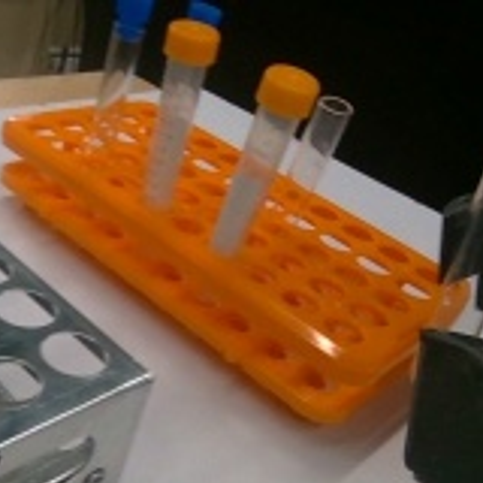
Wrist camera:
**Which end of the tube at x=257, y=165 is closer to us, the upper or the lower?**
The upper end.

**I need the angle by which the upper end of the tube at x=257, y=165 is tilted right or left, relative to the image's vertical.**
Right by 23°.

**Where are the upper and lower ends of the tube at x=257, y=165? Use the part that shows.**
x=298, y=69 and x=220, y=253

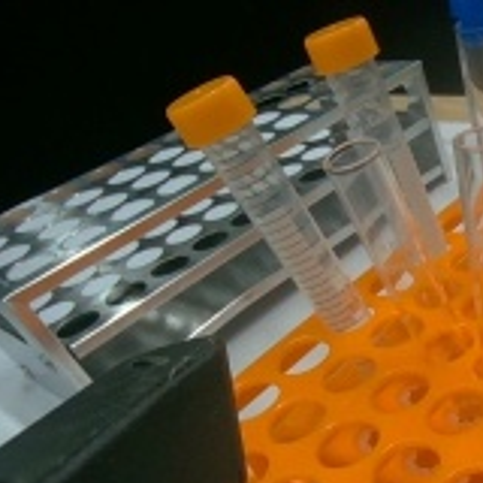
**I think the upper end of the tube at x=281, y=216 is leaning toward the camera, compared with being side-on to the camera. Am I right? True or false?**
True.

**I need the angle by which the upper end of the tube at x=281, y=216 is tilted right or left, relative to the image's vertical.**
Left by 33°.

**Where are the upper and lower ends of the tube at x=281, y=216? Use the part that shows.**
x=197, y=88 and x=354, y=328

